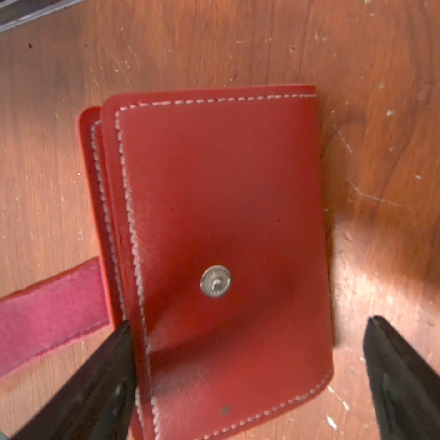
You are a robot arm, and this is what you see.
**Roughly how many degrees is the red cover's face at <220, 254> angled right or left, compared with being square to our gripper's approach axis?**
23 degrees right.

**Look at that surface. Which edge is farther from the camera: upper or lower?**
Lower.

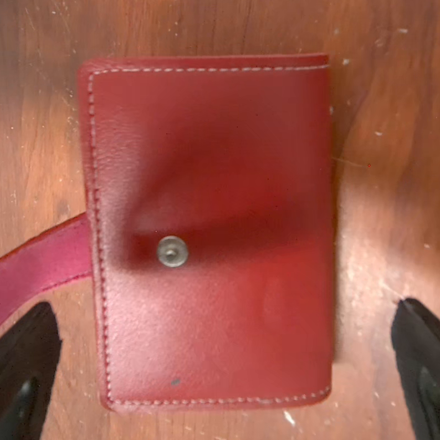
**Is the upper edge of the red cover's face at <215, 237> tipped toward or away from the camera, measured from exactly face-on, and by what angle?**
26 degrees toward.

